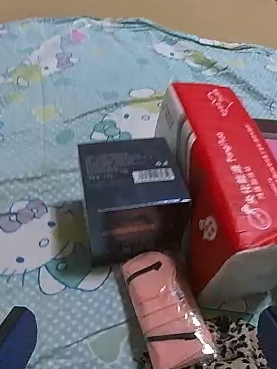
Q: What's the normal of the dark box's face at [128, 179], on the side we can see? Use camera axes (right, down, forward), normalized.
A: [0.09, -0.67, -0.74]
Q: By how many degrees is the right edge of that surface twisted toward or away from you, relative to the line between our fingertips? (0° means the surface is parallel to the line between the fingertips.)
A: 6 degrees away
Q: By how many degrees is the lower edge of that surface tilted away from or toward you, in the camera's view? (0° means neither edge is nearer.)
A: 43 degrees toward
